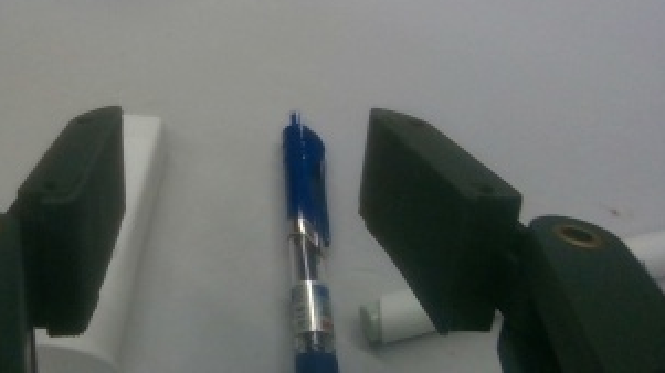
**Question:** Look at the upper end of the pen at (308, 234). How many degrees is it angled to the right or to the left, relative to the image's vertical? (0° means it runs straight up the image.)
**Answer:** left by 2 degrees

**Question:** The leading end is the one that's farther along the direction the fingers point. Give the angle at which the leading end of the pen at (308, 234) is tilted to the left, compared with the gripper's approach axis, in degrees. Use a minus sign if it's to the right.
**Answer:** -8

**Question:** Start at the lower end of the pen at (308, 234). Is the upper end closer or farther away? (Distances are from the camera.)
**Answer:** farther away

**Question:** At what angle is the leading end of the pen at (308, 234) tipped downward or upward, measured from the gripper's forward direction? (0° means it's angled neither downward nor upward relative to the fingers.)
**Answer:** up by 29 degrees

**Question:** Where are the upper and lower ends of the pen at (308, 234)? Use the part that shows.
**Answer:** (303, 113) and (313, 372)

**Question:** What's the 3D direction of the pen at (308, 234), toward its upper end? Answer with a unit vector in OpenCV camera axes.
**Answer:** [-0.05, -0.83, 0.56]

